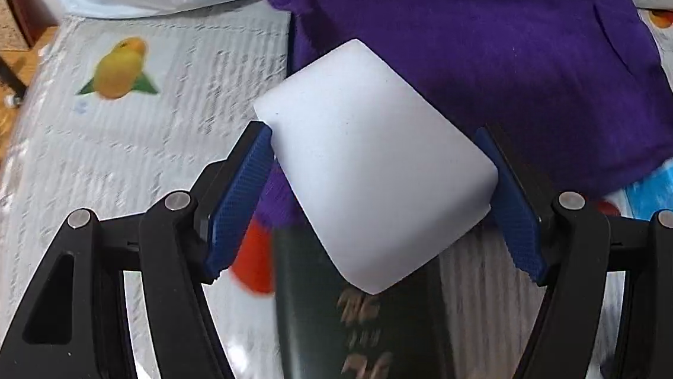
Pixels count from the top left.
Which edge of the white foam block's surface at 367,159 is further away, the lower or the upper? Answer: the upper edge
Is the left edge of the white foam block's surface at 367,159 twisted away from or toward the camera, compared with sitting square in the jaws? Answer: away from the camera
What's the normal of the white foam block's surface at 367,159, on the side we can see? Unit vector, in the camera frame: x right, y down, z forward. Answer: (-0.31, -0.37, -0.88)
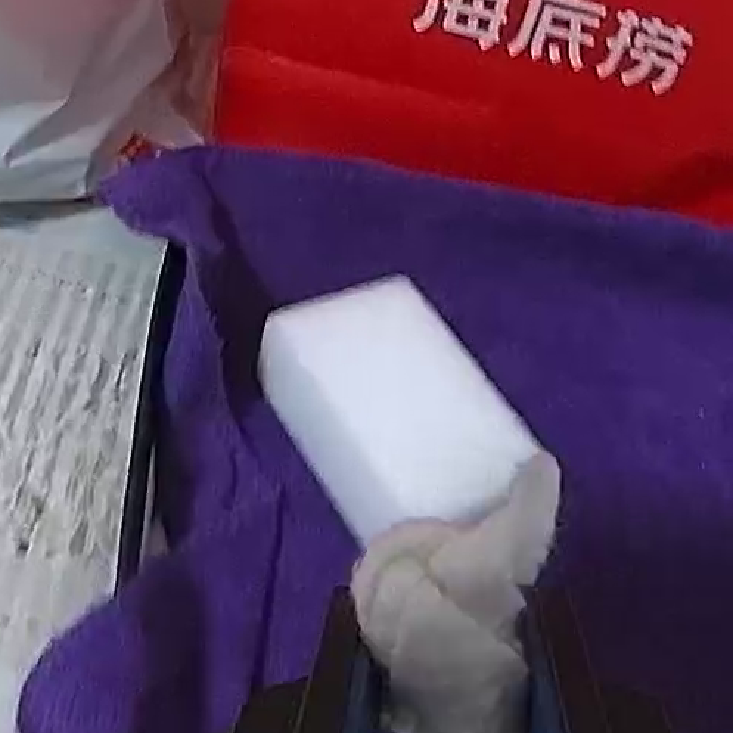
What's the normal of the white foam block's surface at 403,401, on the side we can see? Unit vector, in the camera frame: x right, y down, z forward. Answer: (0.21, -0.61, -0.76)
